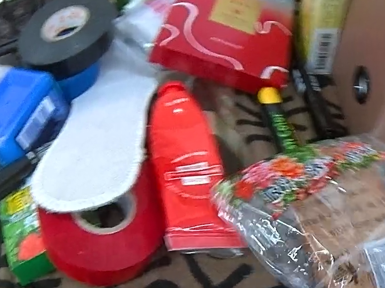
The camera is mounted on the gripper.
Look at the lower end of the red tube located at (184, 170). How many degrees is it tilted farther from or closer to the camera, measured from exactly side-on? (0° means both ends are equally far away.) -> closer to the camera by 42°
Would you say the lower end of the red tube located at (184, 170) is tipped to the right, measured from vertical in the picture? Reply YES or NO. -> YES
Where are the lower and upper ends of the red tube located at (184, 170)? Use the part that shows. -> (201, 259) and (174, 80)
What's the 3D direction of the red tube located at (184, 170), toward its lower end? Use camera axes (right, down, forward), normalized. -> (0.14, 0.72, -0.68)
